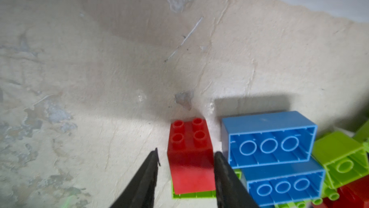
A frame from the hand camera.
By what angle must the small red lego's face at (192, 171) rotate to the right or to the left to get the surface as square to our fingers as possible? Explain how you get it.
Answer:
Normal (right, down, forward): x=0.00, y=0.43, z=-0.90
Fingers: x=0.00, y=-0.57, z=0.82
Result: 0°
